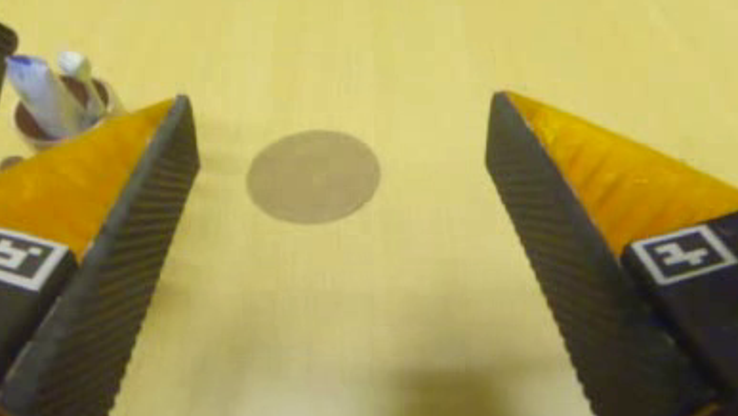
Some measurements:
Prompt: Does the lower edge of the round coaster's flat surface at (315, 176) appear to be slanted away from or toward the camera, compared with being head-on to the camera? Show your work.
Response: Normal (right, down, forward): [-0.13, -0.49, -0.86]
Result: toward the camera

